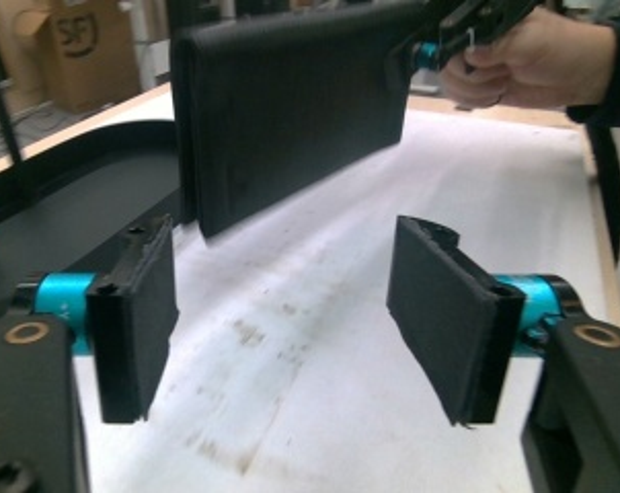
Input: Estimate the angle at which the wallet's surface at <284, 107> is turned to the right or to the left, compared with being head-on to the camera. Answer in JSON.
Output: {"direction": "right", "degrees": 48}
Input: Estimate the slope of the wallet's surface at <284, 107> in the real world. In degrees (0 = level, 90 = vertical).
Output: 86°.
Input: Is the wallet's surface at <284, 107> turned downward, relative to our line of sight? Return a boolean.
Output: True
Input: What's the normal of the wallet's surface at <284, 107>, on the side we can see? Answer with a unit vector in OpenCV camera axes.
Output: [0.77, 0.34, -0.54]
